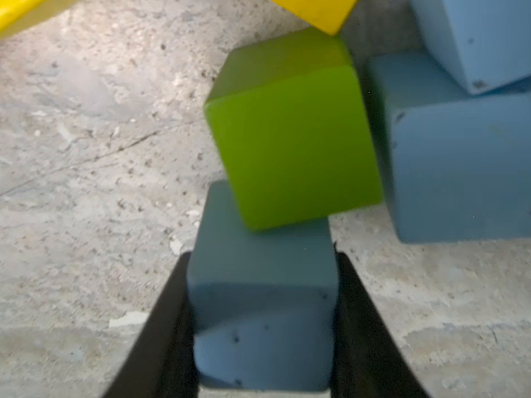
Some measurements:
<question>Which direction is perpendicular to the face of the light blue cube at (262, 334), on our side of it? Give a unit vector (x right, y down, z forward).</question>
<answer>x=-0.03, y=0.50, z=-0.87</answer>
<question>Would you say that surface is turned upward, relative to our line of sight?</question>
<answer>No</answer>
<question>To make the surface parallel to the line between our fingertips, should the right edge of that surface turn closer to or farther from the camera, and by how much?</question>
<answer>Turn it 3° farther from the camera</answer>
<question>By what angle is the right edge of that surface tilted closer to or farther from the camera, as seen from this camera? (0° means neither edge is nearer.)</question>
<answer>4° closer to the camera</answer>
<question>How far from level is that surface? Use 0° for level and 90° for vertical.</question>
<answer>8°</answer>
